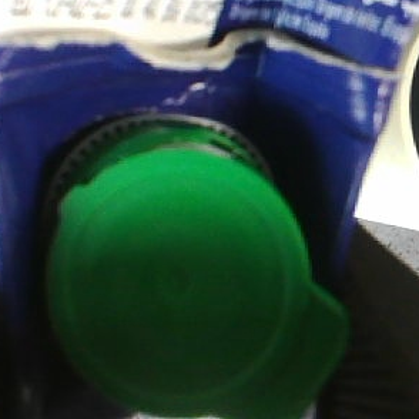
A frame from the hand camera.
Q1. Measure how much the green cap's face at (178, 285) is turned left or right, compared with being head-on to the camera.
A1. 5° right

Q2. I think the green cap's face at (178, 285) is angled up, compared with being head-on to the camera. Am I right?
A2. nope

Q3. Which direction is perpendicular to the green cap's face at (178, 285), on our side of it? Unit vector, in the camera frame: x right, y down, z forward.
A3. [0.12, 0.30, -0.95]

